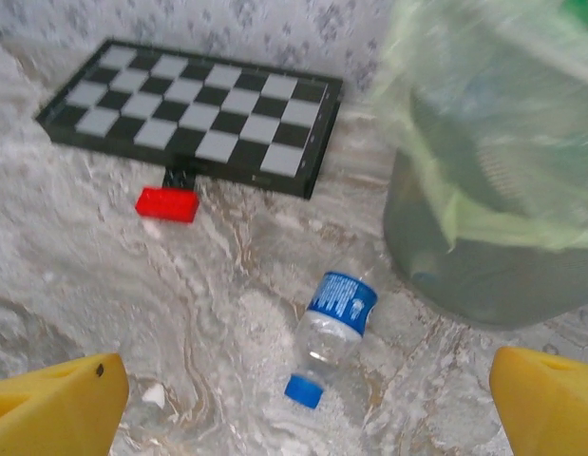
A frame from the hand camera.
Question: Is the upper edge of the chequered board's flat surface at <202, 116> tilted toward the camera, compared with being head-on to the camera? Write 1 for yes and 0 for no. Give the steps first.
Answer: Normal (right, down, forward): x=-0.02, y=-0.51, z=-0.86
Result: 0

